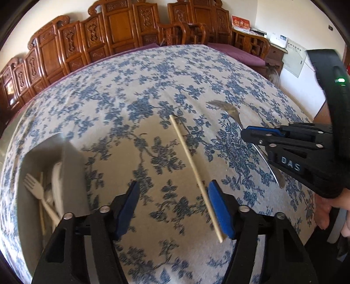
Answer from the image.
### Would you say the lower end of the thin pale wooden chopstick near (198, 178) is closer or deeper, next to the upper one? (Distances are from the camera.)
Closer

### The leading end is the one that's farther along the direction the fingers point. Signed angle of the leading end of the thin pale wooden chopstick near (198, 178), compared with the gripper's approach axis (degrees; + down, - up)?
-41

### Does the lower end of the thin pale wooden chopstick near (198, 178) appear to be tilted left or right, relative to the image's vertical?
Right

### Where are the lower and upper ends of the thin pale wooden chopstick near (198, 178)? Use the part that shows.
(222, 242) and (171, 114)

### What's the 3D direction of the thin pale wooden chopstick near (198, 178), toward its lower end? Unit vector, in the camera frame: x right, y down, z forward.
(0.29, 0.77, -0.57)

